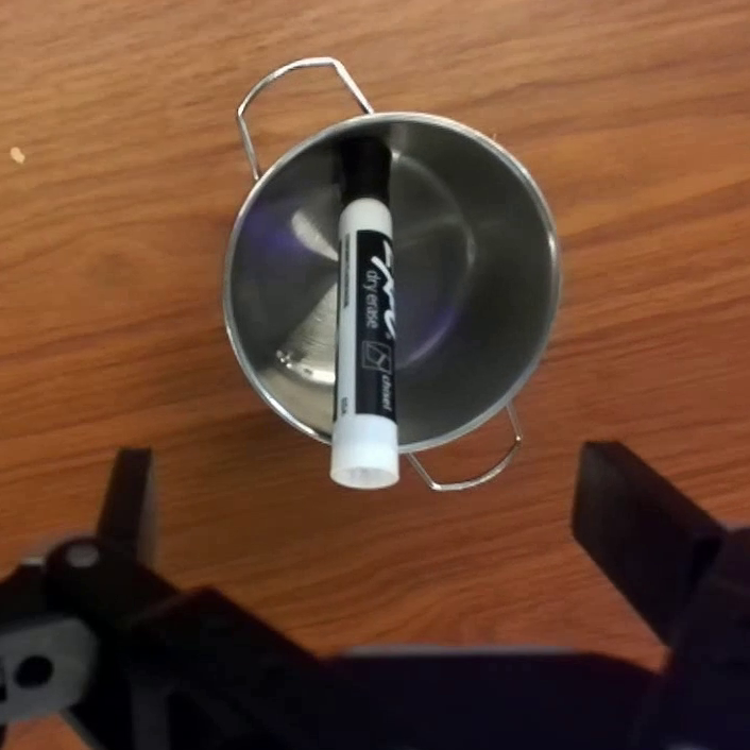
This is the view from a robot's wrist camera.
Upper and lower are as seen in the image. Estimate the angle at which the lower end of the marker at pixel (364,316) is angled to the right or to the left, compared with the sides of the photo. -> 1 deg left
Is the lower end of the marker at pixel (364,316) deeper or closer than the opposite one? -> closer
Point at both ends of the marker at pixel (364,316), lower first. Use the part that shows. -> (361,488) and (367,137)
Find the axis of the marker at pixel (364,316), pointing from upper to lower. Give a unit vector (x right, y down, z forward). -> (-0.01, 0.86, -0.52)
